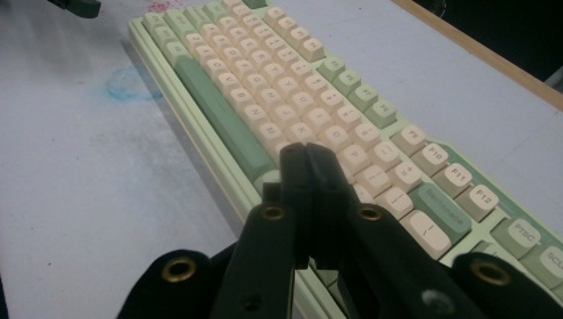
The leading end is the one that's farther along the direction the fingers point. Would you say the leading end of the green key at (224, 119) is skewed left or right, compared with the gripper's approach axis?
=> left
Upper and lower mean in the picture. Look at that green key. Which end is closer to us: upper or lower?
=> lower
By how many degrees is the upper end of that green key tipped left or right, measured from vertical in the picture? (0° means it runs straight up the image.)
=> left by 35°
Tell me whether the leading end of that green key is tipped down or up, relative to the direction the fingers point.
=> up
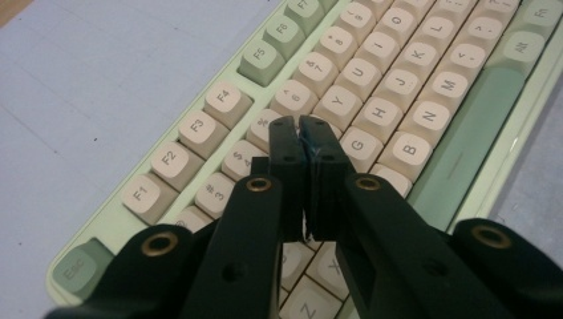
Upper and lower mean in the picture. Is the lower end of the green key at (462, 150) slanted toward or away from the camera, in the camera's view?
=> toward
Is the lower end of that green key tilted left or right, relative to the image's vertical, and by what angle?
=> left by 29°
